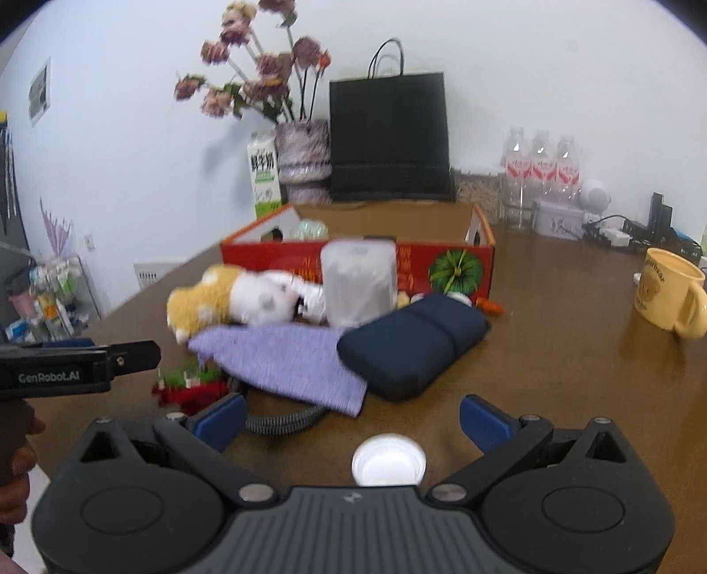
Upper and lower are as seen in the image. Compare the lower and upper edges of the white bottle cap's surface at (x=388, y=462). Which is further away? upper
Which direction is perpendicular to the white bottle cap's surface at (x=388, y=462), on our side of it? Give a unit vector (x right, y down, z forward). x=-0.10, y=-0.88, z=-0.46
